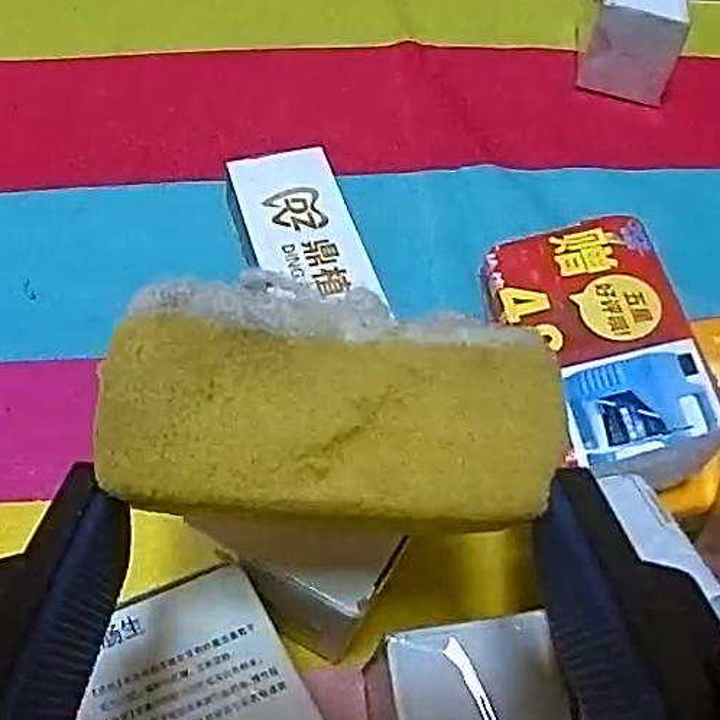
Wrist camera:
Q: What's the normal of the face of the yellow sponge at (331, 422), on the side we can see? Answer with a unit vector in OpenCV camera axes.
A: (0.16, -0.26, -0.95)
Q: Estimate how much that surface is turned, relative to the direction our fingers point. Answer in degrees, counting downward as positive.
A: -38
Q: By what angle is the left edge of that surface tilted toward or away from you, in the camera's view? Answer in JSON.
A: {"direction": "toward", "degrees": 7}
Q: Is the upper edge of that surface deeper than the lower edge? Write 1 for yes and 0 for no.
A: 1
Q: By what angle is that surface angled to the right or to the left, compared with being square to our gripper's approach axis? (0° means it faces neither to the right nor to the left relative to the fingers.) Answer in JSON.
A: {"direction": "right", "degrees": 8}
